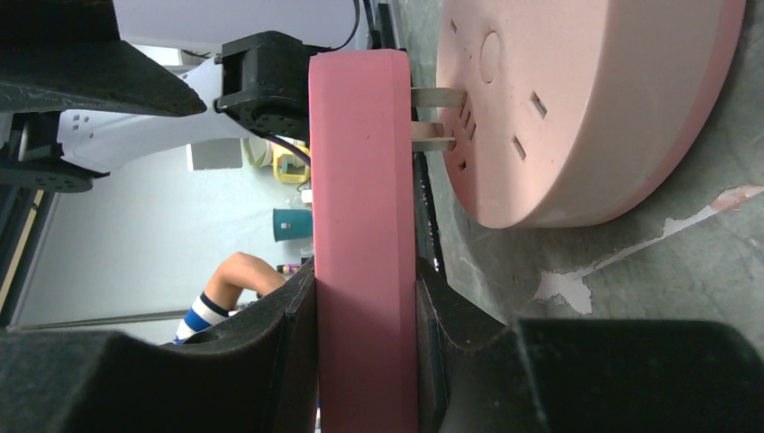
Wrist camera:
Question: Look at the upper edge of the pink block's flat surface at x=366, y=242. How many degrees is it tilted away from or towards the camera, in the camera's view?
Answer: towards by 4 degrees

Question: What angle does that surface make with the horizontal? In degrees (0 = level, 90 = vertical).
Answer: 82 degrees

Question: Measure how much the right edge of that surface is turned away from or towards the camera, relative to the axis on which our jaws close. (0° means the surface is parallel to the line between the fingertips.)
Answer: away by 2 degrees

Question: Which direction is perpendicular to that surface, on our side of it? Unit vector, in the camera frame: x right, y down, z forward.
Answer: (0.02, 0.00, -1.00)

